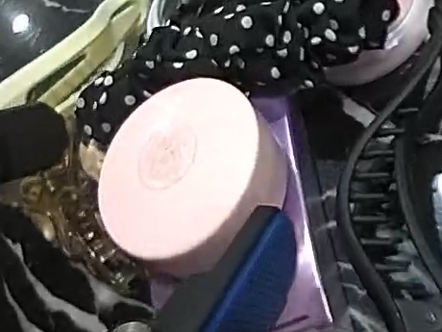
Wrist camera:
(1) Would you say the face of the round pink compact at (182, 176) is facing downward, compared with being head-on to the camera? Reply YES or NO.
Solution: NO
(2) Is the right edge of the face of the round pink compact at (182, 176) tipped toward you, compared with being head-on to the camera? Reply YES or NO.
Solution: YES
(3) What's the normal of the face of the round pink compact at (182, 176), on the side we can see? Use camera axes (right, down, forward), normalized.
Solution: x=-0.51, y=-0.45, z=-0.74
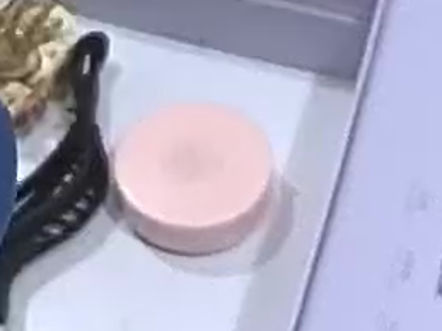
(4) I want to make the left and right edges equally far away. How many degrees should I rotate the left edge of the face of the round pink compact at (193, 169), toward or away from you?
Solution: Turn it 3 degrees toward me.
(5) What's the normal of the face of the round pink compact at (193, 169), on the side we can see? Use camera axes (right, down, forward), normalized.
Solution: x=-0.03, y=-0.53, z=-0.85
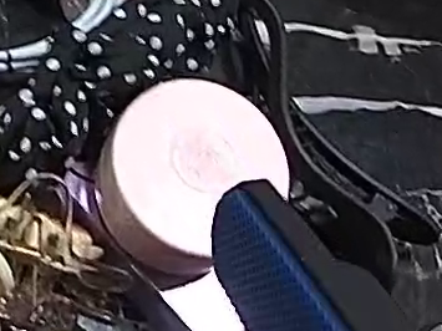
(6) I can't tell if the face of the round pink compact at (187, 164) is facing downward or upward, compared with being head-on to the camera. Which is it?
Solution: Upward.
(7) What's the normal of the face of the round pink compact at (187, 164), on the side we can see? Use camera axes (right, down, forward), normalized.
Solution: x=0.40, y=-0.41, z=-0.82
